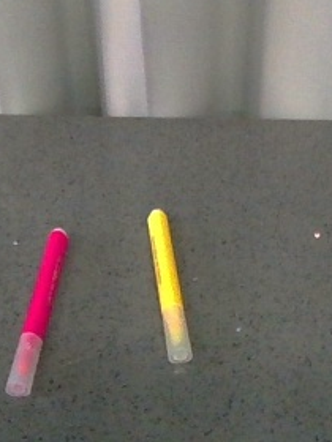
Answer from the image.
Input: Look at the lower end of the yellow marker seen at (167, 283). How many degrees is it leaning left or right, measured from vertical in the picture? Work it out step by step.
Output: Ends: lower (181, 363); upper (155, 209)
Result: right by 9°
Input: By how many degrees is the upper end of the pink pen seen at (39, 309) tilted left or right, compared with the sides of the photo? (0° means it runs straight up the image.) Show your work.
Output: Ends: upper (60, 229); lower (16, 396)
Result: right by 15°
